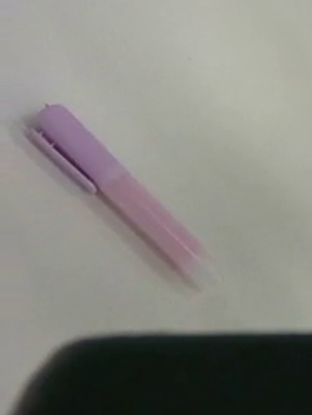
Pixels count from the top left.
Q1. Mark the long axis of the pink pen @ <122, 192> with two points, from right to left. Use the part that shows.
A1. <199, 265> and <36, 112>

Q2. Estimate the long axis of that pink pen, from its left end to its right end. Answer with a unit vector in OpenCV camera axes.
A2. (0.68, 0.73, 0.05)

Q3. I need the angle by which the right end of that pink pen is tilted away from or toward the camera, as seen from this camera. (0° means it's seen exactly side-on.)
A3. 0 degrees

